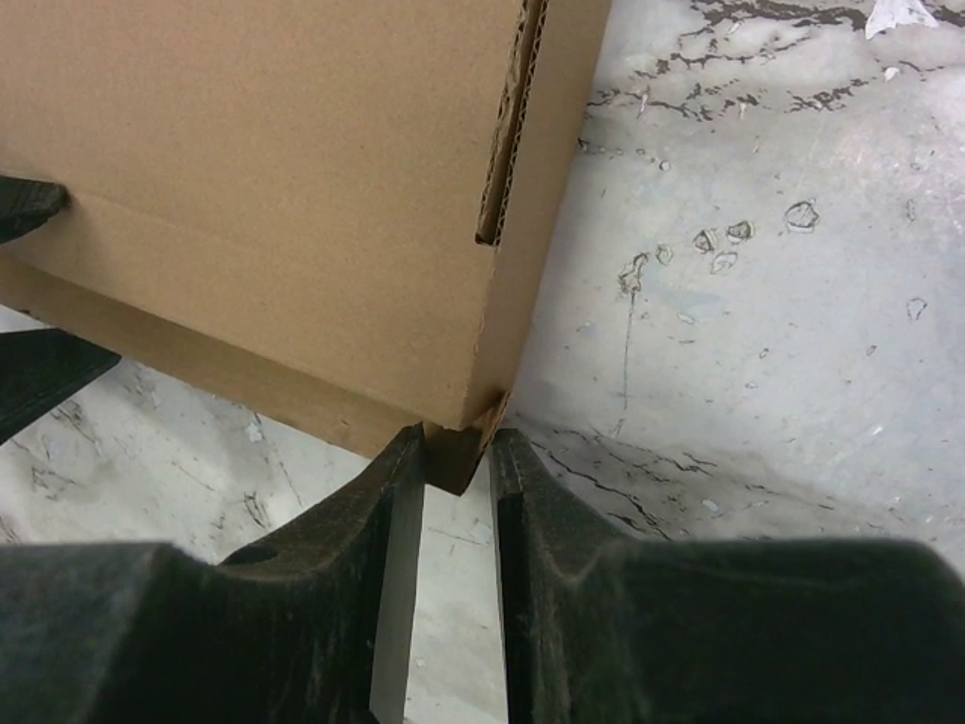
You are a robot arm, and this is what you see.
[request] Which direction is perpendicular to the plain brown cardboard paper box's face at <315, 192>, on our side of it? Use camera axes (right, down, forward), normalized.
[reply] (-0.41, 0.27, -0.87)
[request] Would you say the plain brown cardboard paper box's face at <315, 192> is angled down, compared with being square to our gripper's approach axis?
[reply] No
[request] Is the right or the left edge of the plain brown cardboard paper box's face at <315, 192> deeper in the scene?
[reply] The left edge
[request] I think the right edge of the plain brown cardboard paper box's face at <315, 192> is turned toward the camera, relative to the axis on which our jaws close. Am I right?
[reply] Yes
